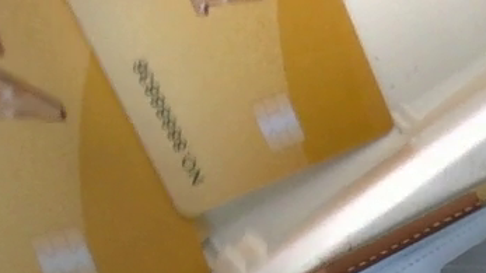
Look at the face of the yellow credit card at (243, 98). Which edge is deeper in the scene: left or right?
the right edge
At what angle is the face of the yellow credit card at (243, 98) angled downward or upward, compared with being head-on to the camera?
17 degrees upward
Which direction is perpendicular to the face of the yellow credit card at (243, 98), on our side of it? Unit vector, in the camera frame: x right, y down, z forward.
[0.21, -0.24, -0.95]
